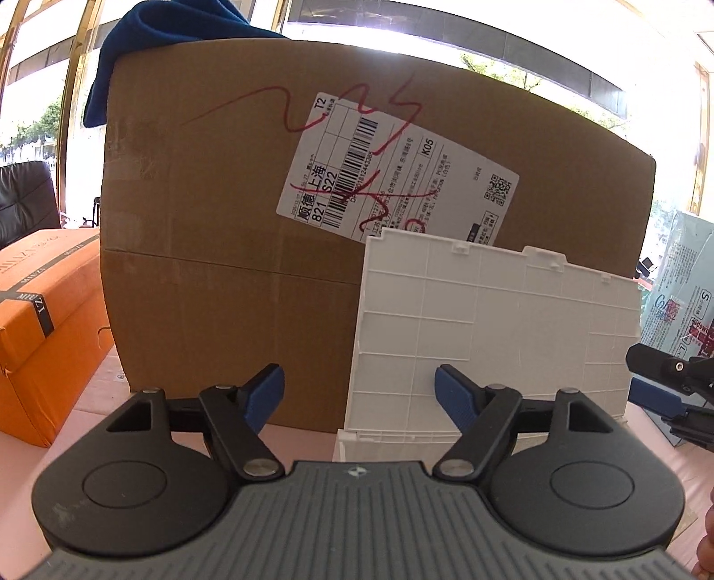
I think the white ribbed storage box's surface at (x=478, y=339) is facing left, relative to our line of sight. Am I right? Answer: no
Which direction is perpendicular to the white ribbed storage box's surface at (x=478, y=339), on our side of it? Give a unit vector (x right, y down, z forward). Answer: [0.10, 0.03, -0.99]
